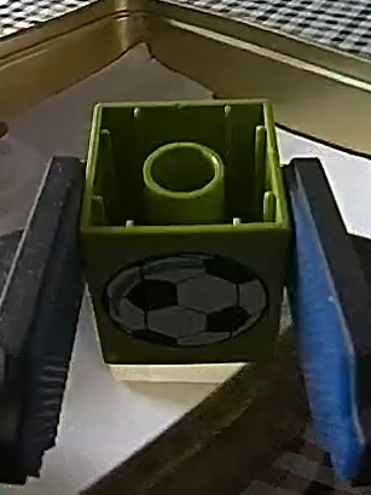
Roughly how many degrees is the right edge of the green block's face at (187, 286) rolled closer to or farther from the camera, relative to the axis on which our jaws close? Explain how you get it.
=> Normal (right, down, forward): [0.03, 0.72, -0.69]
Line between the fingertips: [1.00, 0.00, 0.01]
Result: 1 deg farther
